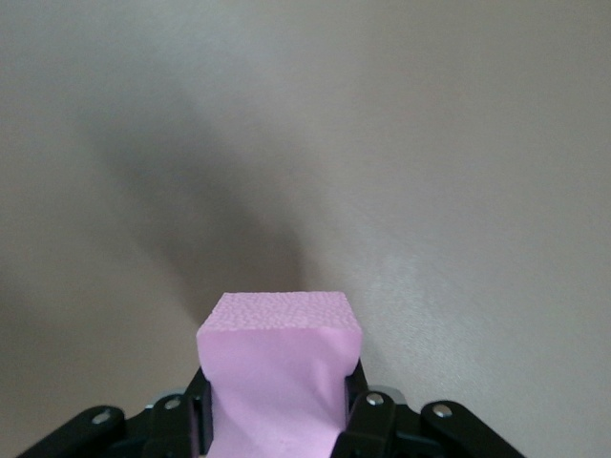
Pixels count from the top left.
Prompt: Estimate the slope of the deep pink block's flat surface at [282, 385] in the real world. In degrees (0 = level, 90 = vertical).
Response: 7 deg.

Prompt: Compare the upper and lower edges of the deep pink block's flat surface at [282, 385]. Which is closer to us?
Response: Upper.

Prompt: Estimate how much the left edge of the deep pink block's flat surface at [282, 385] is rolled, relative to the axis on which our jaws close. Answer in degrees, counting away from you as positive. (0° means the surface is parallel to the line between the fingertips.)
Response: -2

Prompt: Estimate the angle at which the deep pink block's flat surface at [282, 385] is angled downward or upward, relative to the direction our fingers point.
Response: Down by 1 deg.

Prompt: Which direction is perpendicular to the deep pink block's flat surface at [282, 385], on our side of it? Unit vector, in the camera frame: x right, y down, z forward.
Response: x=0.03, y=0.13, z=-0.99

